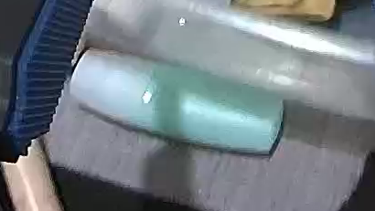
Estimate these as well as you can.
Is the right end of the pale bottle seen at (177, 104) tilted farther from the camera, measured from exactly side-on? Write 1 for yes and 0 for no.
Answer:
0
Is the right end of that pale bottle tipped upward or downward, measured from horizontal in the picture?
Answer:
Down
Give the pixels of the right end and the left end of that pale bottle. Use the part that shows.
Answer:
(281, 131) and (75, 70)
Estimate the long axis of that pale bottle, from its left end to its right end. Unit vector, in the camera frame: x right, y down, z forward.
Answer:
x=0.94, y=0.28, z=-0.20
